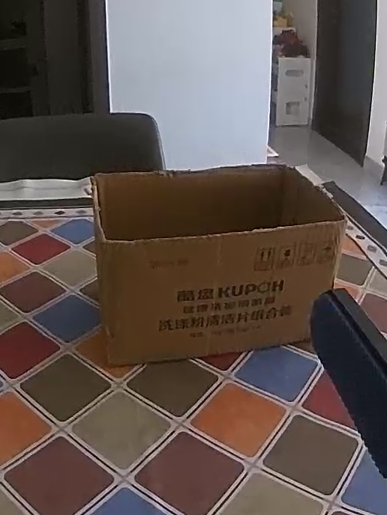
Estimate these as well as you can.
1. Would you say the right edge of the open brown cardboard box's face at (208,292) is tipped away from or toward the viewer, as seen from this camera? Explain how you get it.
Normal (right, down, forward): (0.21, 0.55, -0.81)
Result: Away from the viewer
